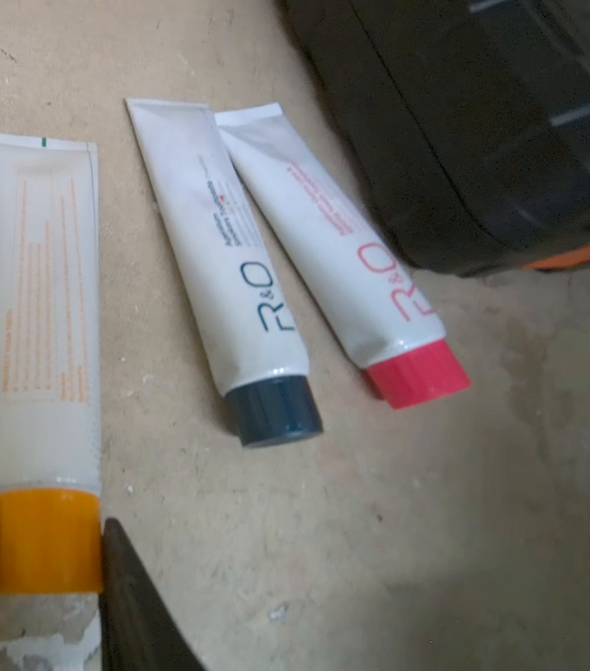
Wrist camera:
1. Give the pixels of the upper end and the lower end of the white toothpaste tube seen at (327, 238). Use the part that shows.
(234, 99) and (434, 399)
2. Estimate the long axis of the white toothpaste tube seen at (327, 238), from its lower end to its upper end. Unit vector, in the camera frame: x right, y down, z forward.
x=-0.43, y=-0.88, z=0.20
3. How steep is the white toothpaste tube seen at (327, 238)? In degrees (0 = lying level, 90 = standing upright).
7 deg
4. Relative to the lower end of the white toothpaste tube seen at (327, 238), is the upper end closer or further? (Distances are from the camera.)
further
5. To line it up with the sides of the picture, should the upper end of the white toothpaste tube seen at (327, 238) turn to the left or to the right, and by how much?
turn it to the right by 34 deg
